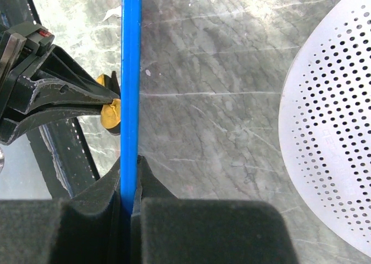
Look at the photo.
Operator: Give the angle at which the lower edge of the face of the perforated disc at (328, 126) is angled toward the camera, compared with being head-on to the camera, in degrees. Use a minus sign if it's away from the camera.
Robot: -11
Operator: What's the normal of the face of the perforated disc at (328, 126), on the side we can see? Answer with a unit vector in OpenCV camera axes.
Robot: [-0.34, 0.21, -0.92]
